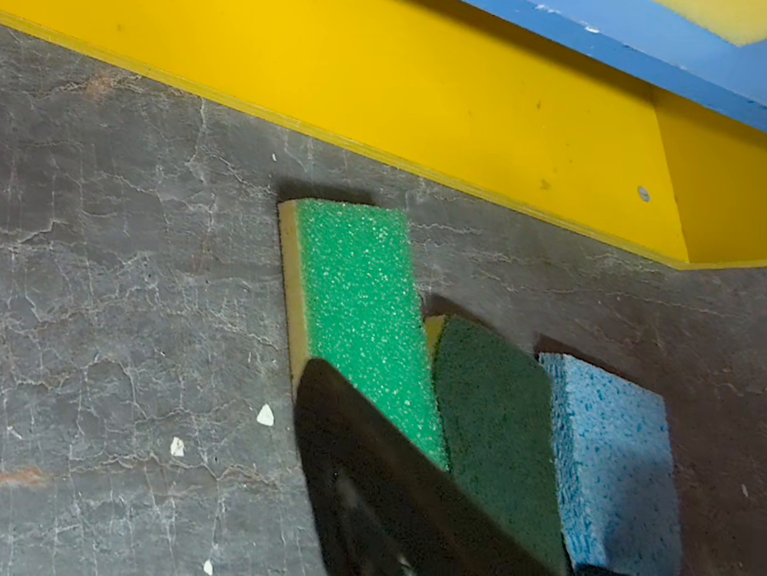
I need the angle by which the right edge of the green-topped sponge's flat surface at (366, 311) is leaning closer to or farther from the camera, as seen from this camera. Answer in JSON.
{"direction": "farther", "degrees": 45}

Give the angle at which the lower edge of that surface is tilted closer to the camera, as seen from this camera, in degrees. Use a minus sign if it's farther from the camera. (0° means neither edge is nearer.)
5

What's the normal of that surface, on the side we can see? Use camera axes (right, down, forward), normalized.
x=0.72, y=-0.09, z=-0.69

